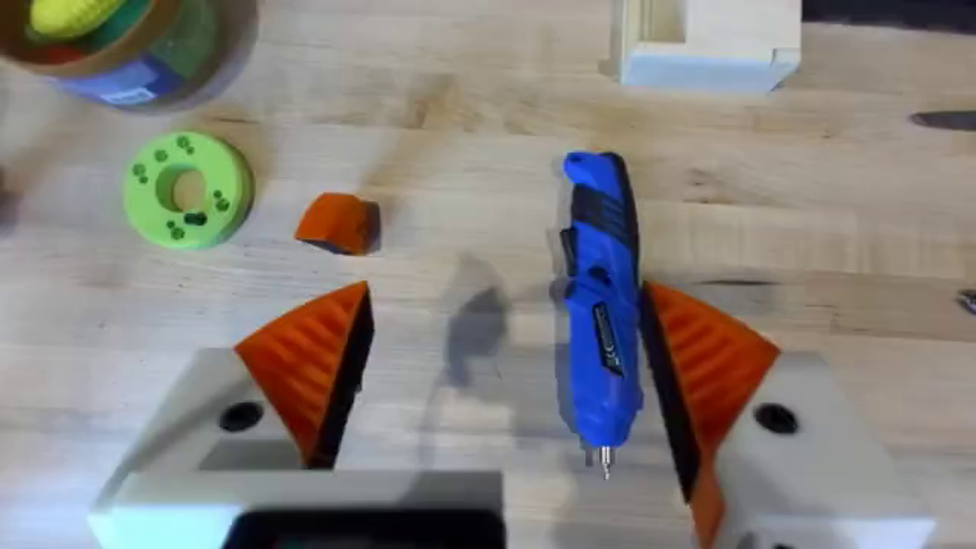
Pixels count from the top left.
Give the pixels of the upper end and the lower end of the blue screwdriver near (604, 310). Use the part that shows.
(602, 150) and (607, 478)
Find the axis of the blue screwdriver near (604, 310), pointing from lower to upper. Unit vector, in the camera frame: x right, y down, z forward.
x=0.01, y=-0.99, z=0.12
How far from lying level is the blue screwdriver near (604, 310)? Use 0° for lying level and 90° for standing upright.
2°
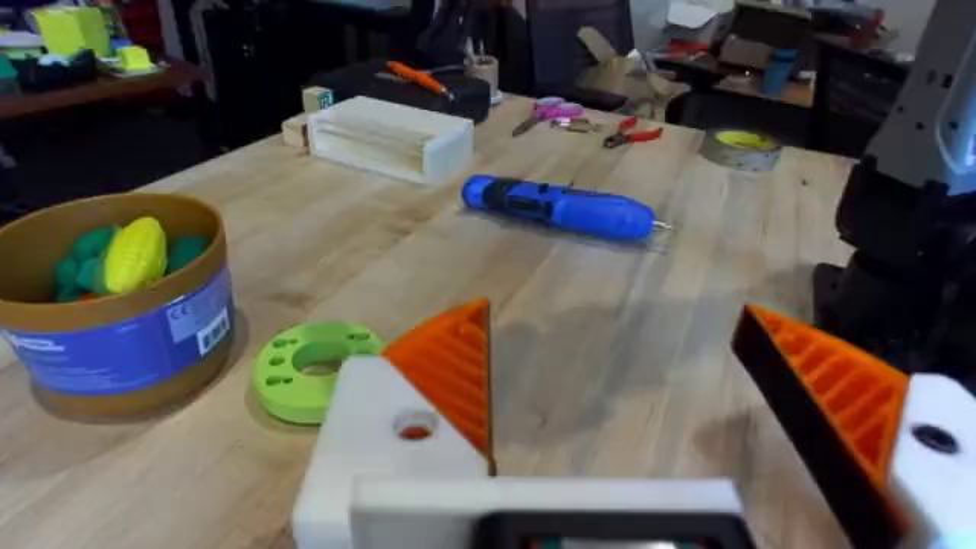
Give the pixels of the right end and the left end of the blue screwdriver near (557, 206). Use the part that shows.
(655, 225) and (462, 188)
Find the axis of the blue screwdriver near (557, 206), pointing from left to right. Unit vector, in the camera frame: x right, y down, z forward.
x=0.92, y=0.23, z=-0.32
